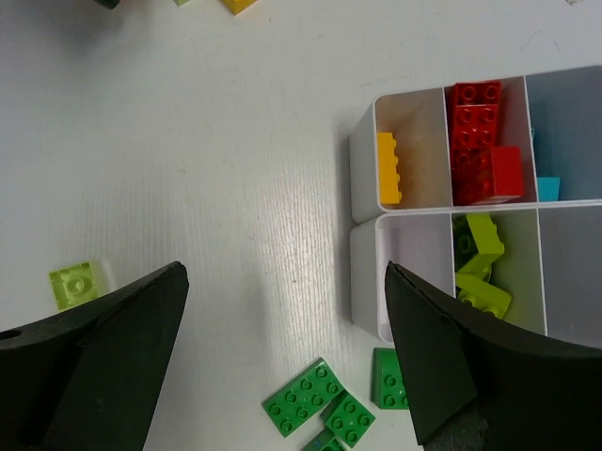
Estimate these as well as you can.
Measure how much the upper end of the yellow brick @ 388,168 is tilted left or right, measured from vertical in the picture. 4° left
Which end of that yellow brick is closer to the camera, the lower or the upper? lower
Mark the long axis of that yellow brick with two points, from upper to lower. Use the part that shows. 385,132 and 391,204
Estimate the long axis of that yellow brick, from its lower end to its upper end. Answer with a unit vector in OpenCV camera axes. [-0.04, -0.99, 0.13]
